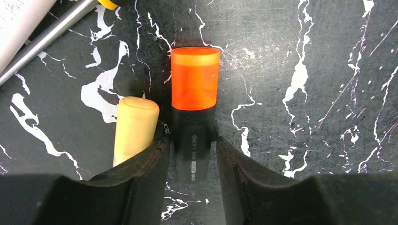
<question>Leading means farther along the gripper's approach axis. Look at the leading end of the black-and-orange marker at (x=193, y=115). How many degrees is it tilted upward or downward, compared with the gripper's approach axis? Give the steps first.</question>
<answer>Ends: upper (x=194, y=47); lower (x=191, y=183)
Axis, lower to upper (right, down, forward): x=0.03, y=-0.86, z=-0.52
Fingers: x=-0.01, y=-0.76, z=0.65
Result: 71° up.</answer>
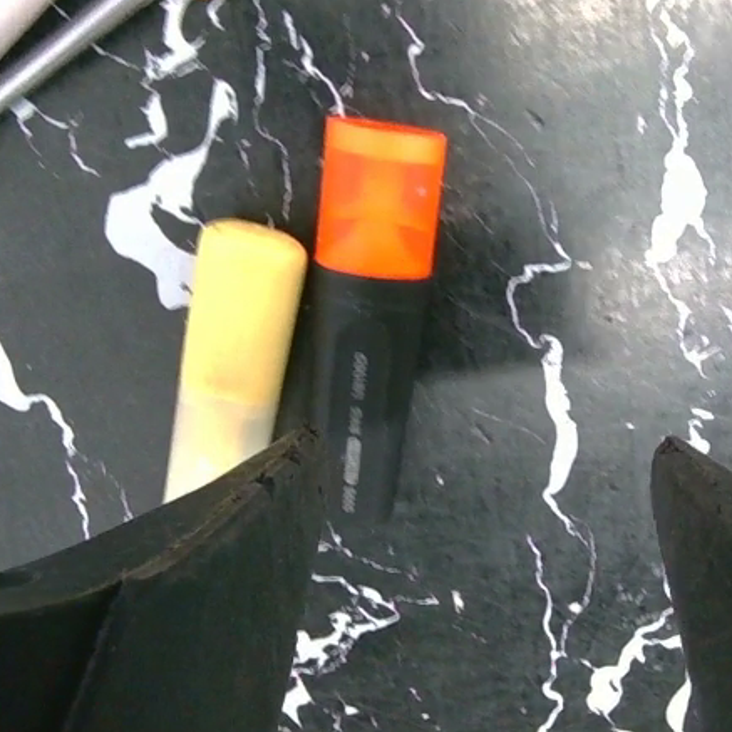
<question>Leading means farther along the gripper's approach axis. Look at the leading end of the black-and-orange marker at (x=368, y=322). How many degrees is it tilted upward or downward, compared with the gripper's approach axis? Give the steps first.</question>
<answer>Ends: upper (x=381, y=122); lower (x=356, y=519)
Axis, lower to upper (right, down, forward): x=0.05, y=-0.89, z=-0.46
Fingers: x=0.11, y=-0.77, z=0.62
Result: 66° up.</answer>
